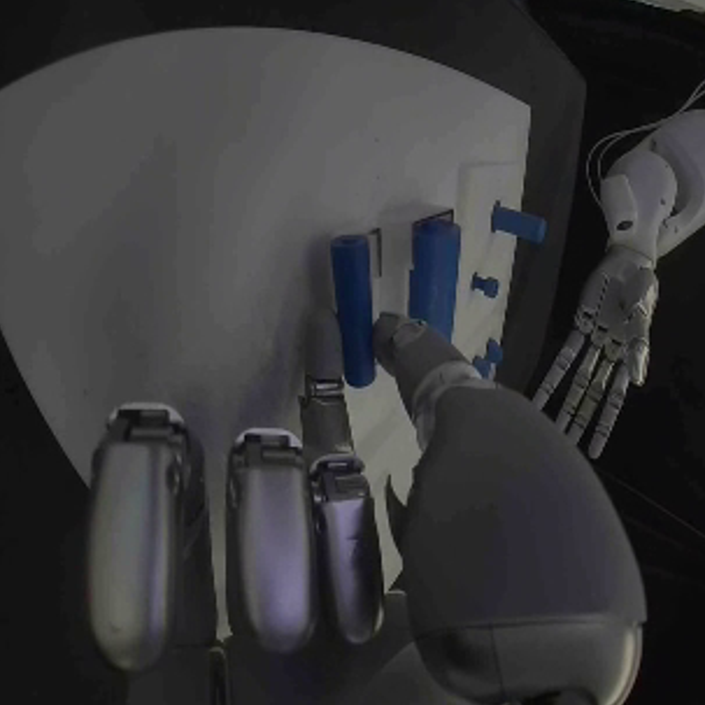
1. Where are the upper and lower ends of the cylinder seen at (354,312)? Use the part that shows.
(350,235) and (358,387)
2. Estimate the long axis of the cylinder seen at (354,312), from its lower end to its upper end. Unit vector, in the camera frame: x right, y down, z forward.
x=-0.07, y=-0.85, z=-0.51
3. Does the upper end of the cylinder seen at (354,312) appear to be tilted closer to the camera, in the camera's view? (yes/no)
yes
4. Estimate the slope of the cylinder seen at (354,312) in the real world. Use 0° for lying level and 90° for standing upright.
1 deg
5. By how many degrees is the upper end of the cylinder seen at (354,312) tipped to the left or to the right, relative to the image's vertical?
to the left by 3 deg
